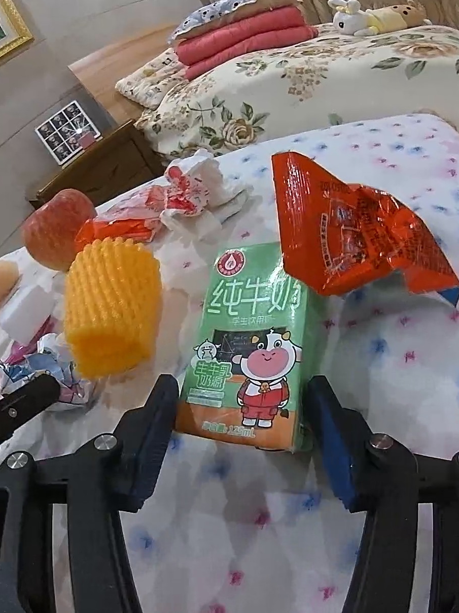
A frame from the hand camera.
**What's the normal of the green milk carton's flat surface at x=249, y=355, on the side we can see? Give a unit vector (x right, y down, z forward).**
x=-0.43, y=-0.49, z=-0.76

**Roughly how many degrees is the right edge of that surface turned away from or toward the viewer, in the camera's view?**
Toward by 24 degrees.

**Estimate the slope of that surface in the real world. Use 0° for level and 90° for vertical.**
7 degrees.

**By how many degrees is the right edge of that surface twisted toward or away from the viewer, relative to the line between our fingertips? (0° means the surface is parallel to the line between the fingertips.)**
Toward by 24 degrees.

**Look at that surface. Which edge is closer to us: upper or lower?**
Lower.

